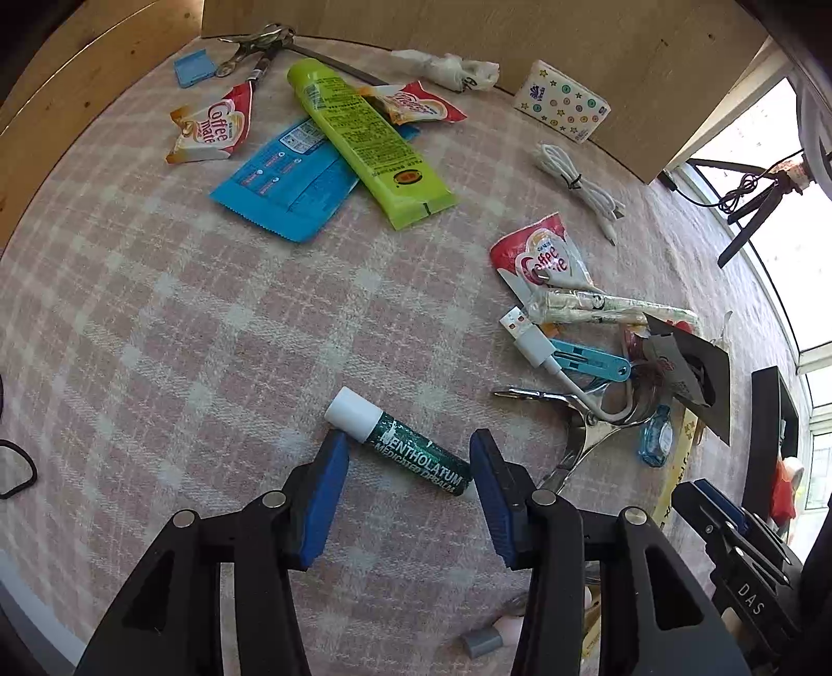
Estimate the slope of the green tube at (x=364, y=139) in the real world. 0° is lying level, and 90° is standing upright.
7 degrees
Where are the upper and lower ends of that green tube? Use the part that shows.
(x=290, y=67) and (x=434, y=218)
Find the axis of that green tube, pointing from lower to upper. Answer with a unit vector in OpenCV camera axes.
(-0.59, -0.80, -0.05)
